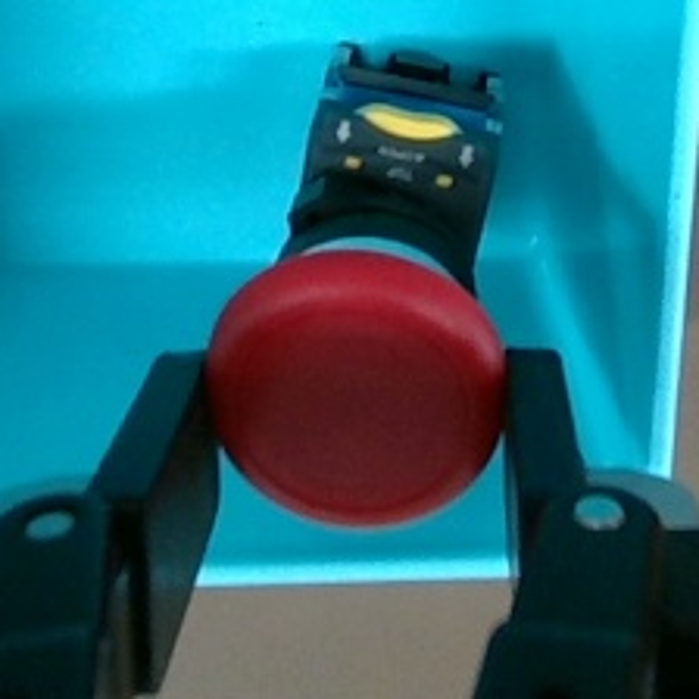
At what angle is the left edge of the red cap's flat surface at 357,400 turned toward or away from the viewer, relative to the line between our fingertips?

2° away

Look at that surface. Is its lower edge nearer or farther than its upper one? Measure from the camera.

Farther

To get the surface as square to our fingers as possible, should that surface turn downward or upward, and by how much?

Turn it 7° up

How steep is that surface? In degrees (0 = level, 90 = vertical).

8°

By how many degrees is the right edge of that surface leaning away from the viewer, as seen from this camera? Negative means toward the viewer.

-6

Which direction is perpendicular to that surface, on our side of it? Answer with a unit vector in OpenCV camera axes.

x=-0.10, y=0.49, z=-0.86

